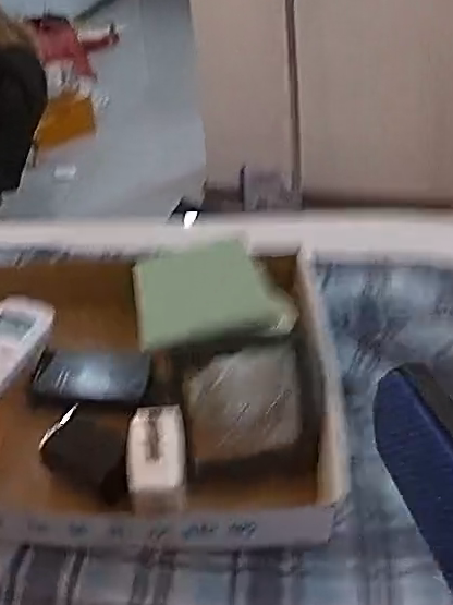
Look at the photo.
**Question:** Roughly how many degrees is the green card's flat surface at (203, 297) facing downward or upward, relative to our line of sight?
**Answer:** 58 deg up

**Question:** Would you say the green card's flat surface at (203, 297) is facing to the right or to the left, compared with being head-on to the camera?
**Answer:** Left

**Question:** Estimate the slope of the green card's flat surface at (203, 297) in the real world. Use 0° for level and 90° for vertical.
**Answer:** 11 deg

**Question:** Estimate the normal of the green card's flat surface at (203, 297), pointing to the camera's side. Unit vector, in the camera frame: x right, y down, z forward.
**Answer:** x=-0.19, y=-0.83, z=-0.53

